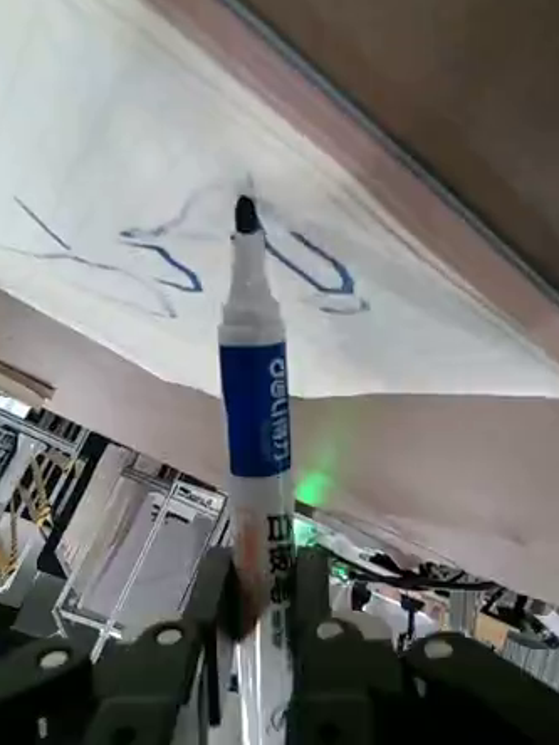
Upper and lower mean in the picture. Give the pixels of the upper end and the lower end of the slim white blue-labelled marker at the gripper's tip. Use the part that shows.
(245, 197) and (273, 743)
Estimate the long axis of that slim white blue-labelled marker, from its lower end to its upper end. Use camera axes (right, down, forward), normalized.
x=-0.04, y=-0.97, z=-0.22
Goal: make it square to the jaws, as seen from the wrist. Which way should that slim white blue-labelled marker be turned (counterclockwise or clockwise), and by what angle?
Turn it CW by 1°
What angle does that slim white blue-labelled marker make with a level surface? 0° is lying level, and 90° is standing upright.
52°
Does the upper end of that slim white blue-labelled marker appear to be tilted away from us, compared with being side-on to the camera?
Nope
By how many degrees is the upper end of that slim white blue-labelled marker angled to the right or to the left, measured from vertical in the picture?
Left by 3°
